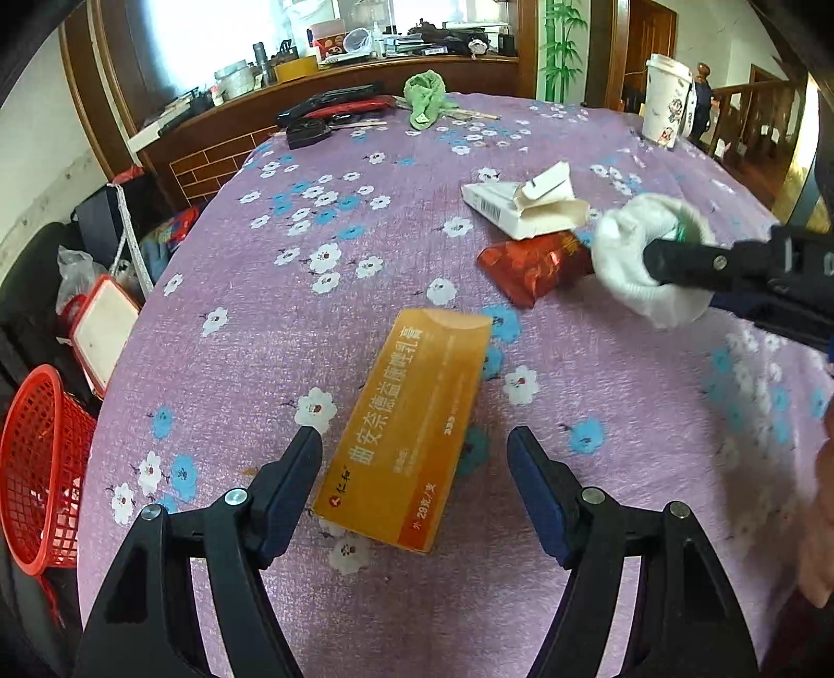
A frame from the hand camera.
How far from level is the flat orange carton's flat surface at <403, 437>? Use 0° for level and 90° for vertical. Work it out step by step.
Normal (right, down, forward): x=-0.09, y=-0.60, z=-0.79
Up: x=-0.07, y=-0.57, z=-0.82
Result: 2 degrees.
